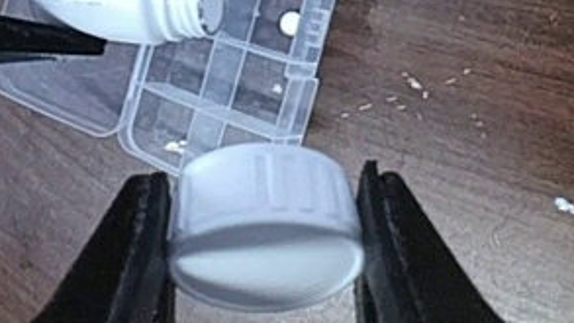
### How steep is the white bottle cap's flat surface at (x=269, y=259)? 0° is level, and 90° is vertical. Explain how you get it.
Normal (right, down, forward): x=0.07, y=0.73, z=-0.68
Up: x=-0.48, y=0.06, z=-0.88
Result: 52°

